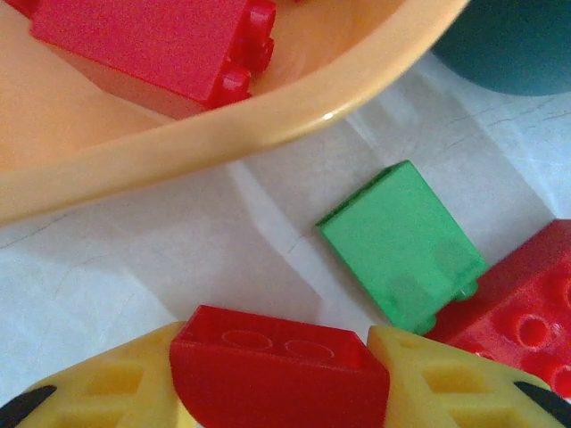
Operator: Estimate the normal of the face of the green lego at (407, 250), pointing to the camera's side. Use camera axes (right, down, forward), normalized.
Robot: (0.06, -0.02, -1.00)
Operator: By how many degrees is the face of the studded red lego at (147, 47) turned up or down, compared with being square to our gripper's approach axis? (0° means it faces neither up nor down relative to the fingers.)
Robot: 24° up.
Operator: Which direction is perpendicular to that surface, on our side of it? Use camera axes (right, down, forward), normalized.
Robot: (0.06, 0.04, -1.00)
